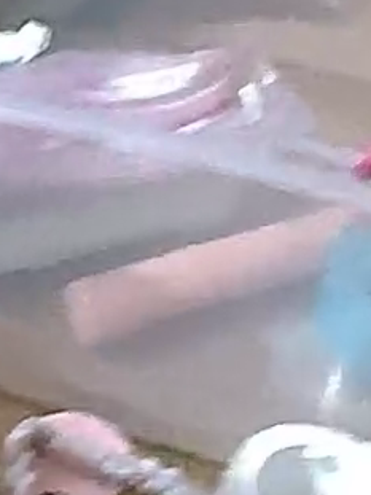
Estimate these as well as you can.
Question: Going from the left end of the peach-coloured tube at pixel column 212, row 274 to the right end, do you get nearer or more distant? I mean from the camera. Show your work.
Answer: Ends: right column 357, row 227; left column 67, row 321
Axis, left to right (right, down, forward): (0.81, -0.29, -0.51)
Result: Nearer.

